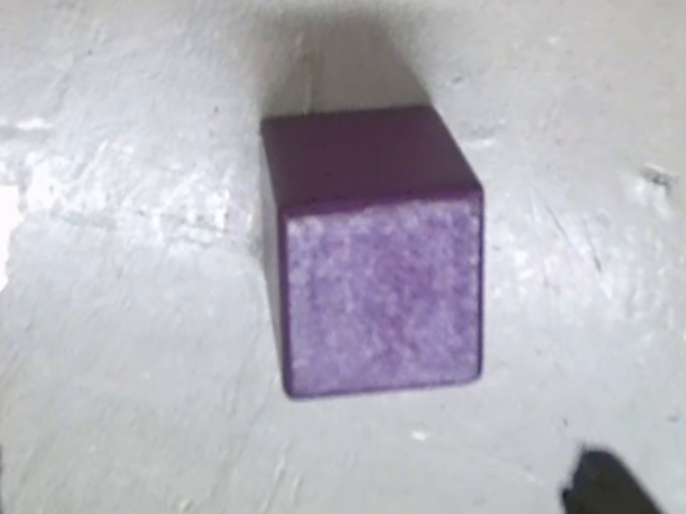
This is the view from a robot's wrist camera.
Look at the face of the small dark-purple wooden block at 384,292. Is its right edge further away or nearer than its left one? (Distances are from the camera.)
further away
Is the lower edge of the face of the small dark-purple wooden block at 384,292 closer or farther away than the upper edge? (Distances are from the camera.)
farther away
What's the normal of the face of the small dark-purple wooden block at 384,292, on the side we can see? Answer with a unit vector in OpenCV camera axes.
(0.17, 0.47, -0.87)
